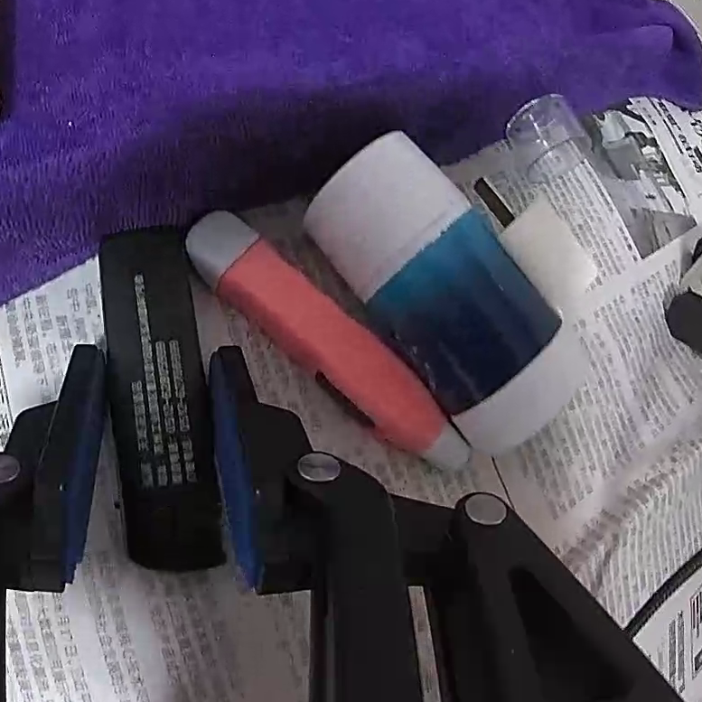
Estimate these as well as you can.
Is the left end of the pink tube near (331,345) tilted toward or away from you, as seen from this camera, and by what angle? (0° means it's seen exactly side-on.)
2° toward me

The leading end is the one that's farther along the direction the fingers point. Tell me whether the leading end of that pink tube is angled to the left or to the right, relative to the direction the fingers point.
to the left

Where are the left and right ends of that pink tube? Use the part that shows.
(195,225) and (464,464)

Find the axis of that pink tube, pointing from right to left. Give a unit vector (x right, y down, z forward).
x=-0.75, y=-0.66, z=-0.06

